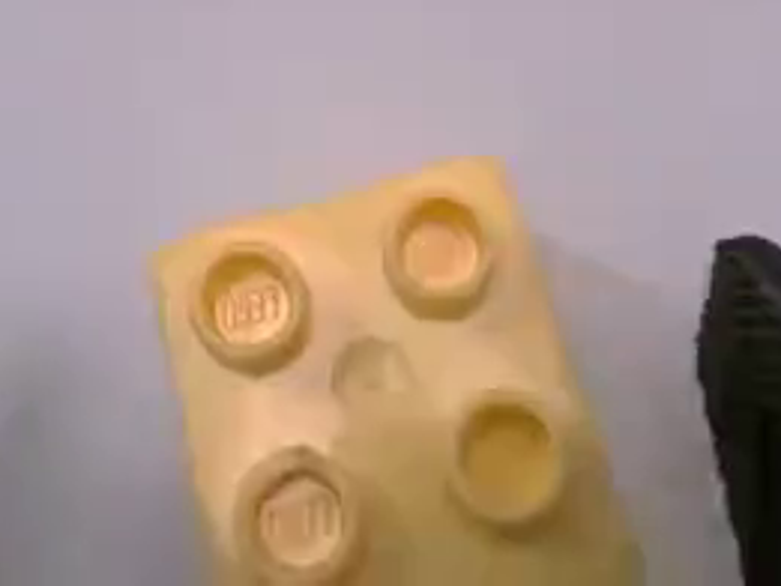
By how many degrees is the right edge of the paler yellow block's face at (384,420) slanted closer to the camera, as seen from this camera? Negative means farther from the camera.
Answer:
0
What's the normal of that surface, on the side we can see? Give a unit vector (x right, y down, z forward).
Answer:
(0.01, -0.16, -0.99)
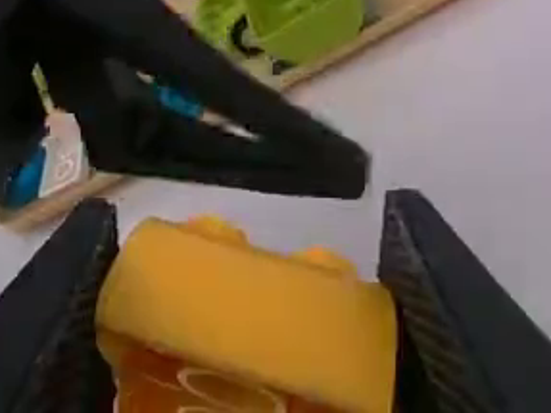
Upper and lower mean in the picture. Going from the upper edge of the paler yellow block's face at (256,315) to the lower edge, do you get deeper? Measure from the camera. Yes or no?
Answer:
No.
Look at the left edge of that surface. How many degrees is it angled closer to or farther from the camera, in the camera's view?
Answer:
Closer by 5 deg.
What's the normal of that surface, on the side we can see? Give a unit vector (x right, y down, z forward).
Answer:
(0.10, -0.47, -0.88)
